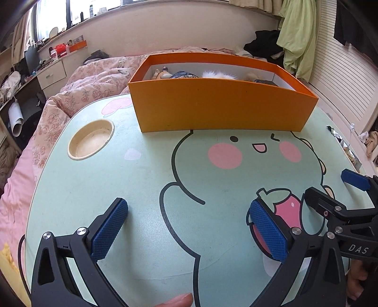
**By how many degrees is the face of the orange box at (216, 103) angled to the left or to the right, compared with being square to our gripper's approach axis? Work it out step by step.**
Normal (right, down, forward): [0.07, 0.81, -0.58]
Fingers: [-0.02, -0.23, 0.97]
Result: right by 5 degrees

